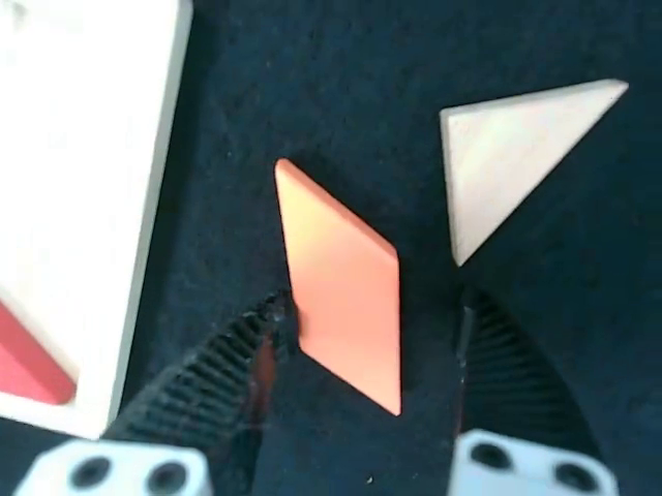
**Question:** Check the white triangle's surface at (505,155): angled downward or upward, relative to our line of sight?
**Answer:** down

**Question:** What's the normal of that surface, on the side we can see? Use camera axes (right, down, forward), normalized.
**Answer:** (-0.02, 0.40, -0.91)

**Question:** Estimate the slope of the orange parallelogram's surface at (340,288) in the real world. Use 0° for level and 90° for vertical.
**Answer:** 18°

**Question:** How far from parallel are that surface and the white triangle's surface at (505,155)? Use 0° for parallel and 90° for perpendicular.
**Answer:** 17°

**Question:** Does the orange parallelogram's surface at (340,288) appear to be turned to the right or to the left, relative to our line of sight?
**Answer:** left

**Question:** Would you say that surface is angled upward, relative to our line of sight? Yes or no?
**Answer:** no

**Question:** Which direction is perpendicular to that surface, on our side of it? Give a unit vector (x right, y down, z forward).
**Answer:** (-0.29, 0.49, -0.83)

